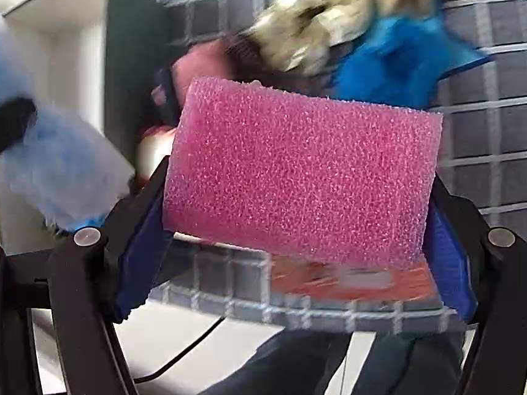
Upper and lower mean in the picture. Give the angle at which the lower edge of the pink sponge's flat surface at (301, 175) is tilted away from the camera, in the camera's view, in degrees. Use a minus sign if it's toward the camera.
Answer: 2
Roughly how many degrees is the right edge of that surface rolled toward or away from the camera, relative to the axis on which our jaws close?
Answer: 4 degrees toward
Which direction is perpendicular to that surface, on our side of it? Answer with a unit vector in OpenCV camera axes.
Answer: (-0.15, 0.09, -0.98)
